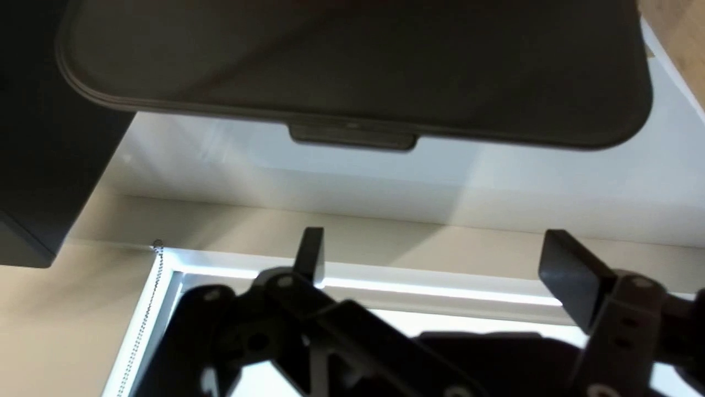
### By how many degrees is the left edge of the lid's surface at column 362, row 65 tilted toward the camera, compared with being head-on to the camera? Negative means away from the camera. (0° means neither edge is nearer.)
4

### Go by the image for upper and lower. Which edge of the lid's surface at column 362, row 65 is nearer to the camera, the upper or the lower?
lower

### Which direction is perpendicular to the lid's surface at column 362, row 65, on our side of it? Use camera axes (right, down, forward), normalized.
x=0.03, y=-0.32, z=-0.95

